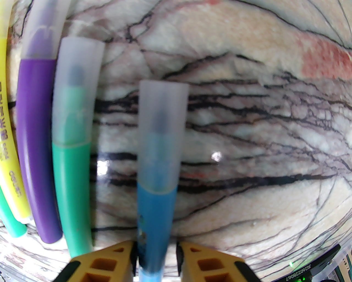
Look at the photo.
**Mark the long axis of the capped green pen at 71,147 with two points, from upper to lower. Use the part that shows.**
82,37 and 83,257

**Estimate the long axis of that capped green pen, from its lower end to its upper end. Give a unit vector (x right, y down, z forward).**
x=0.19, y=-0.94, z=-0.29

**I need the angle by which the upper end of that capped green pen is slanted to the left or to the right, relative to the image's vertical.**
0 deg

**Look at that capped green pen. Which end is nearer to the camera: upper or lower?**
upper

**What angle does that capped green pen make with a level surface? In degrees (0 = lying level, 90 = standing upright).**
2 deg

